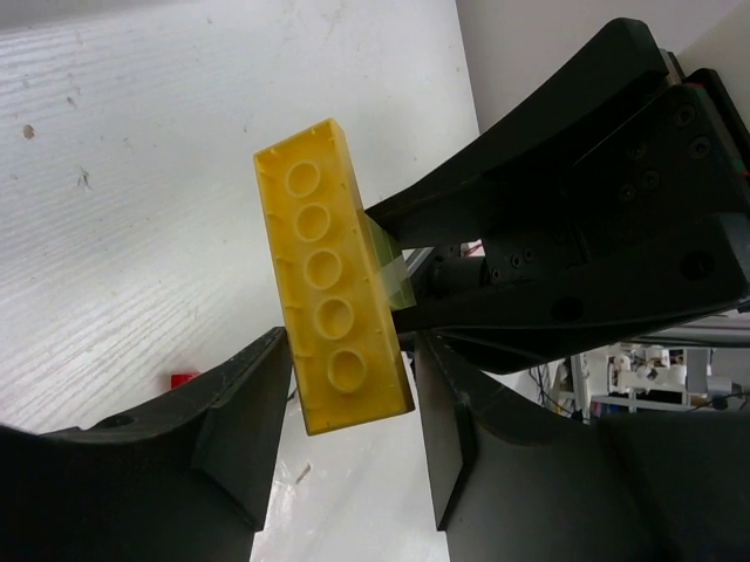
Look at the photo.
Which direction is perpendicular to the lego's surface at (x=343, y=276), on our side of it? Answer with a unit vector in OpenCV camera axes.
x=-0.28, y=-0.16, z=-0.95
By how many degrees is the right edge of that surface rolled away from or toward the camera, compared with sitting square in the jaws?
Toward the camera by 15°
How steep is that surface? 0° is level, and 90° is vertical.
74°
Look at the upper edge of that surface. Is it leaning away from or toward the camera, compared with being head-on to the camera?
Away from the camera
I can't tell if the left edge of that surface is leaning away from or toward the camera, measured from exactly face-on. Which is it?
Away from the camera
